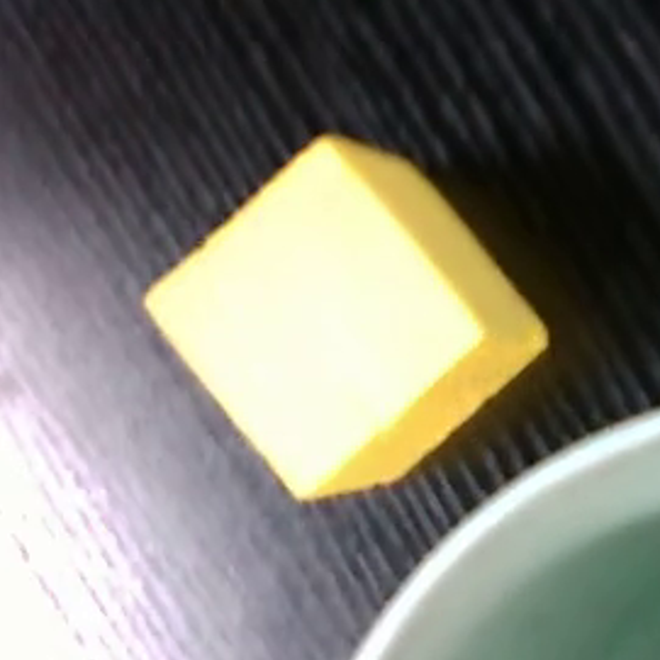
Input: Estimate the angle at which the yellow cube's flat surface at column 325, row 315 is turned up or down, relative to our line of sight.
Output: 3 deg up
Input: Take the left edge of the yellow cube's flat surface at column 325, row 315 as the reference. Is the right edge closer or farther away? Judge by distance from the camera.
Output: closer
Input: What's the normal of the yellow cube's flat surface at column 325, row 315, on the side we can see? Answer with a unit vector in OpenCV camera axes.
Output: [-0.33, -0.04, -0.94]
